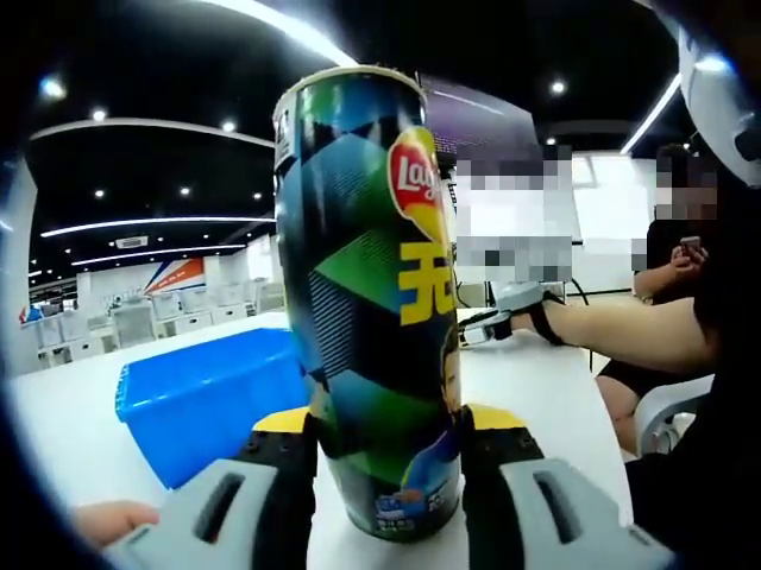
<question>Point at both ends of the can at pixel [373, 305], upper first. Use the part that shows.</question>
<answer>[345, 67] and [414, 540]</answer>
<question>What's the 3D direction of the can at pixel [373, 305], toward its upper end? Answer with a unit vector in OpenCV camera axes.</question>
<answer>(-0.14, -0.99, -0.05)</answer>
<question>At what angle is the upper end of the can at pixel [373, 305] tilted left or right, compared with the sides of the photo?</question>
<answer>8 degrees left</answer>
